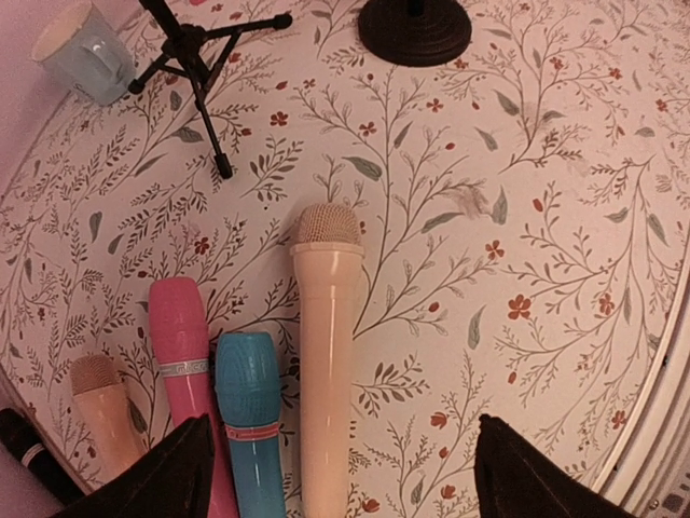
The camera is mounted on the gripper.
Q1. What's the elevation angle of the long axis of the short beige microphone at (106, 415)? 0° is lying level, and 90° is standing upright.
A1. 9 degrees

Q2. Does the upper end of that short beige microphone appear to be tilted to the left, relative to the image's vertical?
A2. Yes

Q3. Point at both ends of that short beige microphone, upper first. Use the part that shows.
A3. (87, 356) and (130, 473)

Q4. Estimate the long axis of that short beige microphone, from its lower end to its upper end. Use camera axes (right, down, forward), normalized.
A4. (-0.32, -0.94, 0.09)

